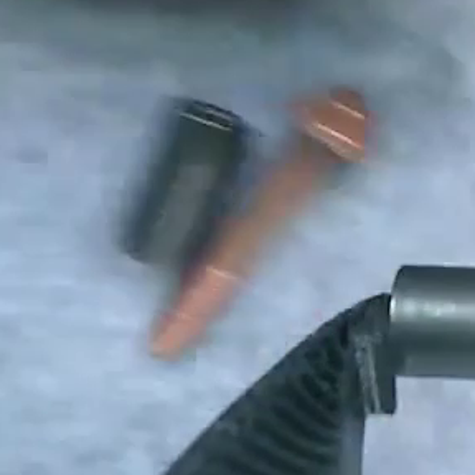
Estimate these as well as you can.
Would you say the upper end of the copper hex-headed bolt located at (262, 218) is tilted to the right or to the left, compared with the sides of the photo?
Right
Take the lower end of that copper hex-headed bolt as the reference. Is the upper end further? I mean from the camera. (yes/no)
No
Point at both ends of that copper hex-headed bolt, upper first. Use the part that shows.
(359, 95) and (155, 355)
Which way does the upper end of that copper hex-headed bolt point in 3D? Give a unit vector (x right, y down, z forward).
x=0.52, y=-0.72, z=-0.47
